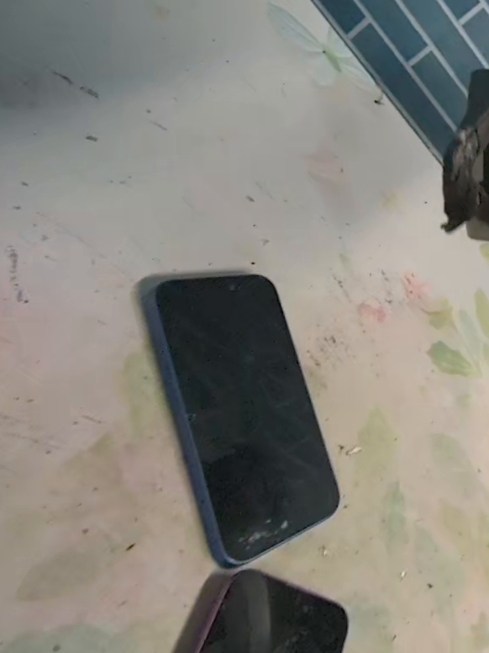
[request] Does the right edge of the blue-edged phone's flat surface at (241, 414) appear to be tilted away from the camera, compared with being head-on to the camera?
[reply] Yep
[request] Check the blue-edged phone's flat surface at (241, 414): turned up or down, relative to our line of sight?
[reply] Up
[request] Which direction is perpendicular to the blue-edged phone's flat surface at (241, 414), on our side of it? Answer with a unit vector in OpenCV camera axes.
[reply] x=0.51, y=-0.39, z=-0.77
